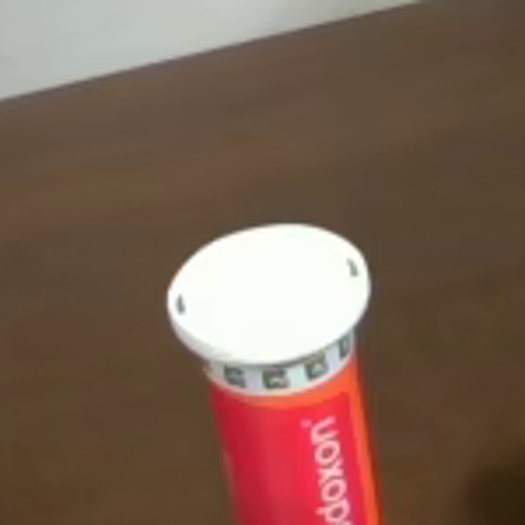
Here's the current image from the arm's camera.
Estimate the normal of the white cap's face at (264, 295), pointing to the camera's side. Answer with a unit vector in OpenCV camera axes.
(-0.15, -0.76, -0.64)
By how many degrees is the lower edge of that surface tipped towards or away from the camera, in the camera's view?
48° towards.
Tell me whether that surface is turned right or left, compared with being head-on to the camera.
Left.
